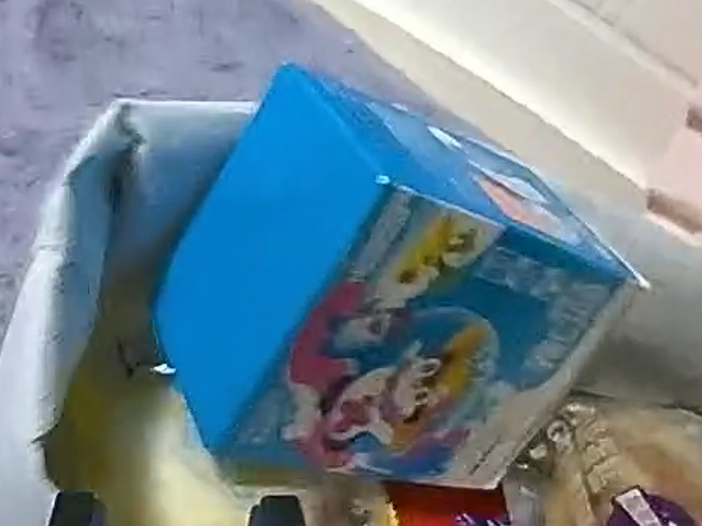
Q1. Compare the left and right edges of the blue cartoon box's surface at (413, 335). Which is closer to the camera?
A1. left

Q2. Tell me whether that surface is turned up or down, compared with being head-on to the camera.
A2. down

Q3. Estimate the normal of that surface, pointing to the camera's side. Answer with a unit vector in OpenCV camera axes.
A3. [0.38, 0.58, -0.73]

